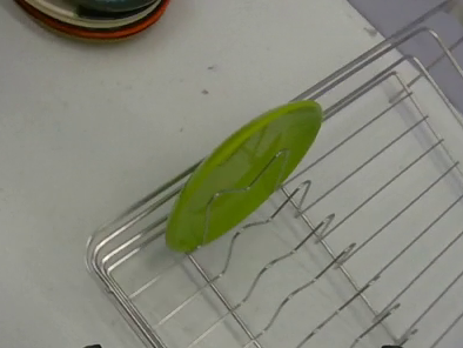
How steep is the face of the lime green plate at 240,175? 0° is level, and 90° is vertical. 74°
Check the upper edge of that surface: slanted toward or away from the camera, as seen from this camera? toward
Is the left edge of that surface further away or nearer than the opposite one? nearer
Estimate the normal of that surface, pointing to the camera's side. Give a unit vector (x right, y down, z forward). (0.63, 0.67, -0.40)
